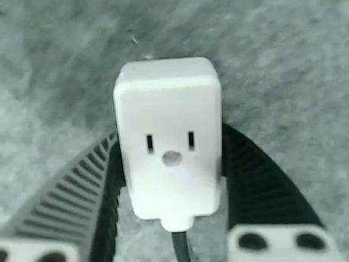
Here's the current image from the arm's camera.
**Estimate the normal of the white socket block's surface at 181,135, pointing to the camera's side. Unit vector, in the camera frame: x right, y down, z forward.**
(0.01, 0.54, -0.84)

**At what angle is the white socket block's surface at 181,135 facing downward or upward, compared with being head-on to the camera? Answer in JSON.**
{"direction": "down", "degrees": 33}

